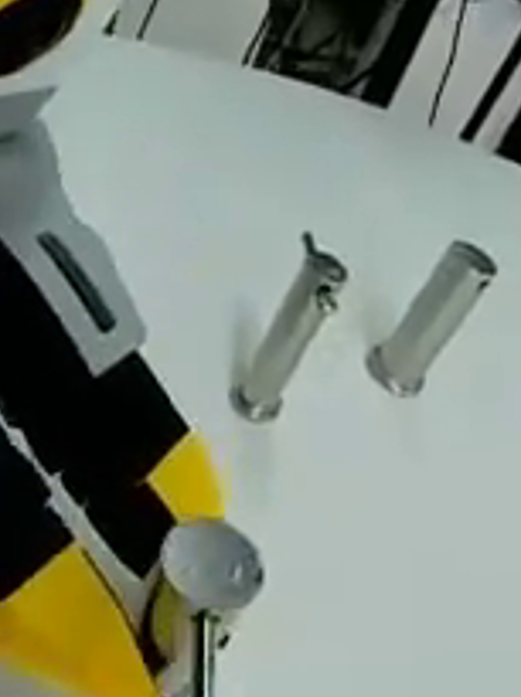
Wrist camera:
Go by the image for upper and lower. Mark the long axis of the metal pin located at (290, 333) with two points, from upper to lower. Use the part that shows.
(338, 250) and (242, 415)
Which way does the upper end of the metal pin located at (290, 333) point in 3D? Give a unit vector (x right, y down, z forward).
[0.37, -0.68, -0.63]
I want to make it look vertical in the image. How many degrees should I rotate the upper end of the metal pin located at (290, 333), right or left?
Turn it left by 30°.
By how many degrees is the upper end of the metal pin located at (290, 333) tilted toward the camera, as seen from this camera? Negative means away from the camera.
38
